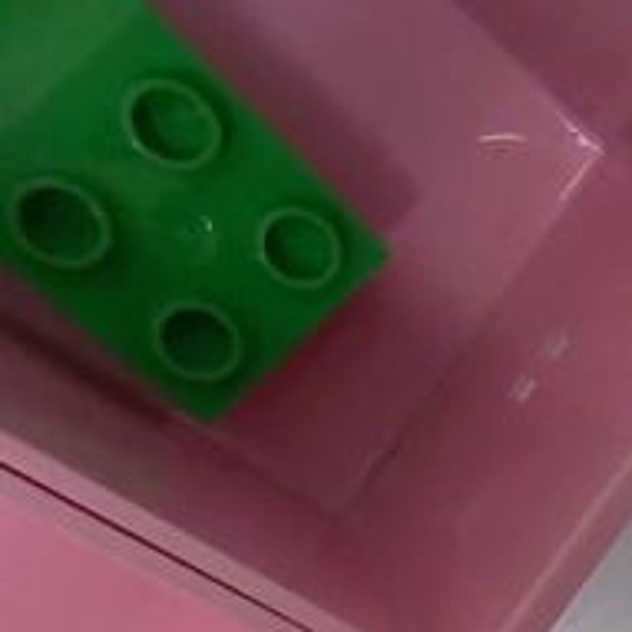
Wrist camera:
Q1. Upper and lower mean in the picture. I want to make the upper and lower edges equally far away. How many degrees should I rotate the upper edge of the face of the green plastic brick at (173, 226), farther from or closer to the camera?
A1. turn it 2 degrees farther from the camera

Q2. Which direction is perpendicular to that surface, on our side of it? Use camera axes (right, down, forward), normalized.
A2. x=0.12, y=0.08, z=-0.99

